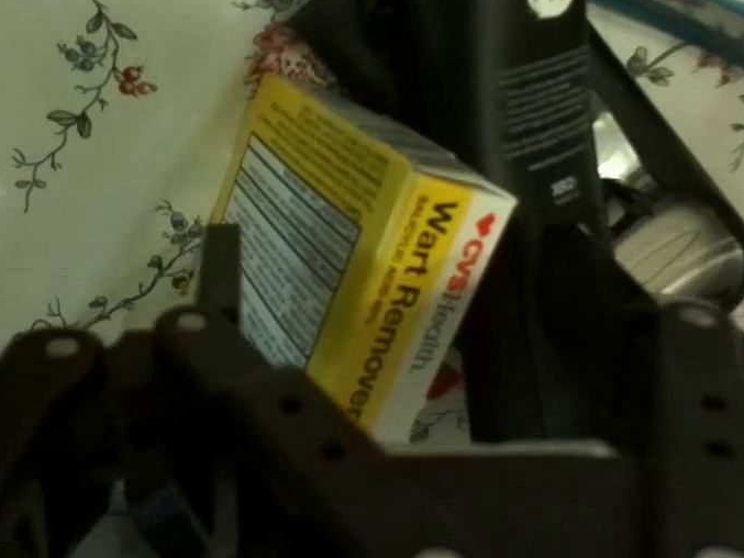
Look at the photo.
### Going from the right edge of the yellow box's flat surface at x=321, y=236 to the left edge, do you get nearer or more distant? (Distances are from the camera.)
more distant

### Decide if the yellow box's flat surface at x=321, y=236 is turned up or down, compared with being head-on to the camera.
up

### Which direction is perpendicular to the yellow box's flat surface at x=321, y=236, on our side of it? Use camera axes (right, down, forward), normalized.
(-0.78, -0.10, -0.61)

